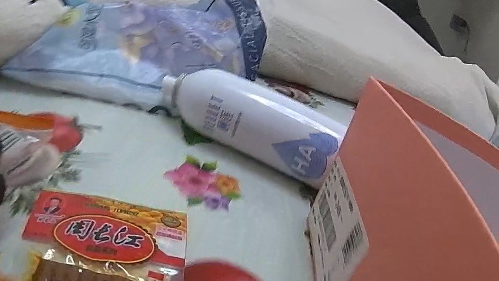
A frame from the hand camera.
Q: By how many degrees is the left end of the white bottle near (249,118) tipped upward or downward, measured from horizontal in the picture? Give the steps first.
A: Ends: left (162,82); right (333,161)
Result: Up by 25°.
